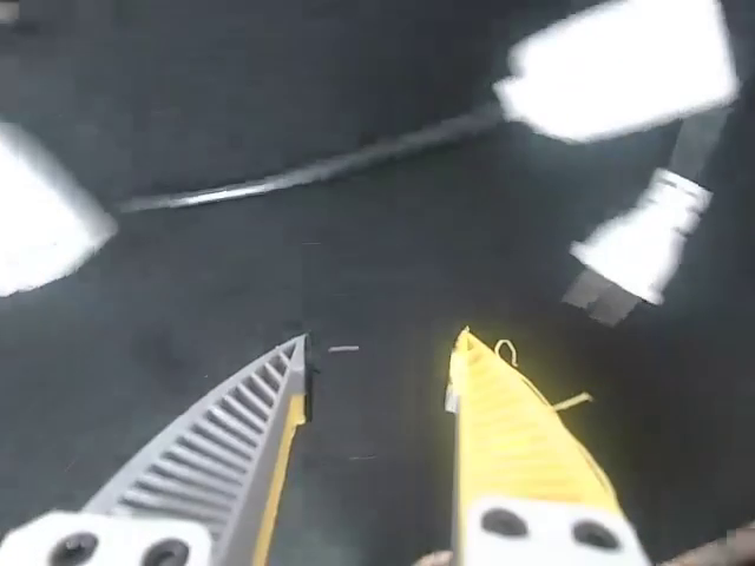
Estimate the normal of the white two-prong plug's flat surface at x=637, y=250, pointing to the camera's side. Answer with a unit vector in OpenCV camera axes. (0.00, 0.23, -0.97)
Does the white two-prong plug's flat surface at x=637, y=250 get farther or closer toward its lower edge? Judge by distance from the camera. Farther.
